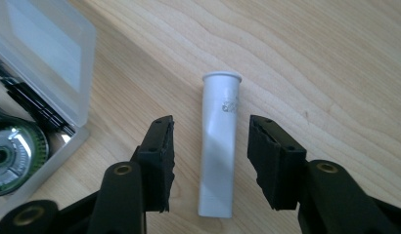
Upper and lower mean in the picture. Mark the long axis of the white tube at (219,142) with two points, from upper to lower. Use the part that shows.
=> (224,72) and (213,217)
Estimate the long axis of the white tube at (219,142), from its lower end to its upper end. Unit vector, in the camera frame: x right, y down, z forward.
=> (0.09, -0.99, 0.12)
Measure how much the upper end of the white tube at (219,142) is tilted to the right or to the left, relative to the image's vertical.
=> 4° right.
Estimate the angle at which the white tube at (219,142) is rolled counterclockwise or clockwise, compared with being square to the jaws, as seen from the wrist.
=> 6° CW.
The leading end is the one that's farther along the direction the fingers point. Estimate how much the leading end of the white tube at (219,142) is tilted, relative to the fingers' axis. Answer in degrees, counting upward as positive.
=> 65
